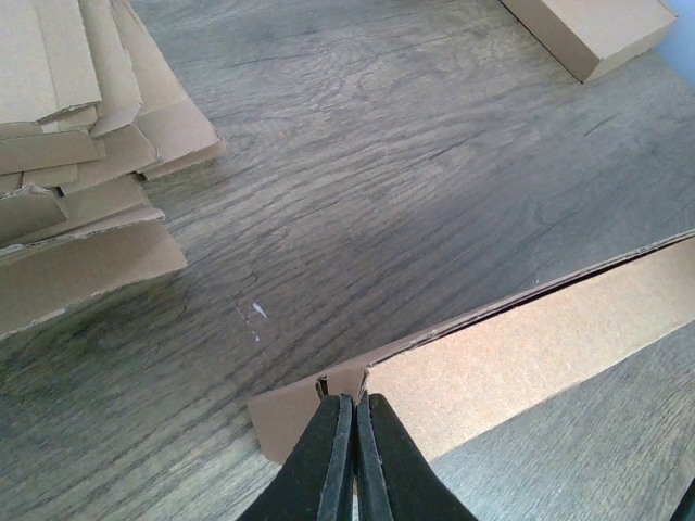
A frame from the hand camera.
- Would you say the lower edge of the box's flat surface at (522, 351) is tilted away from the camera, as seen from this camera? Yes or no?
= No
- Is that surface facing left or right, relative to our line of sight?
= Right
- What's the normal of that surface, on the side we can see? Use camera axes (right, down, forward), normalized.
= (0.34, -0.30, -0.89)
